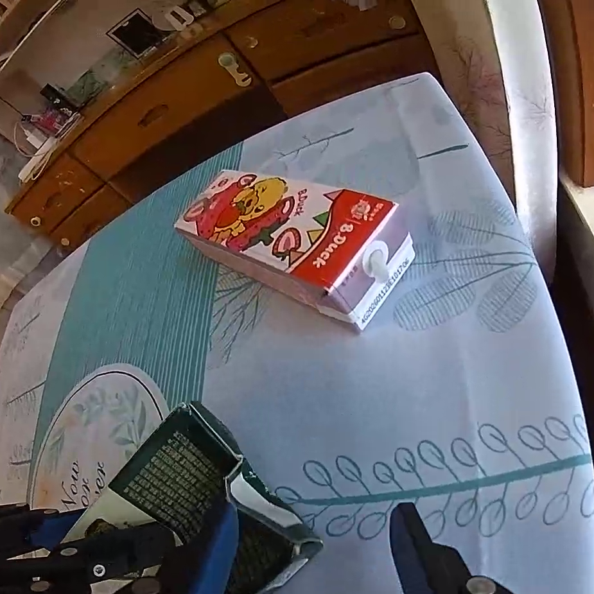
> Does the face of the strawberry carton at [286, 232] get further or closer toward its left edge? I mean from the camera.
further
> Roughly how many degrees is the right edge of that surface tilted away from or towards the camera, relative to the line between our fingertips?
towards by 26°
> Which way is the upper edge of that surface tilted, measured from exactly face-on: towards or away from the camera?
away
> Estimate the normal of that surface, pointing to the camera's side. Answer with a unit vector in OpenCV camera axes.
(-0.47, -0.50, -0.73)
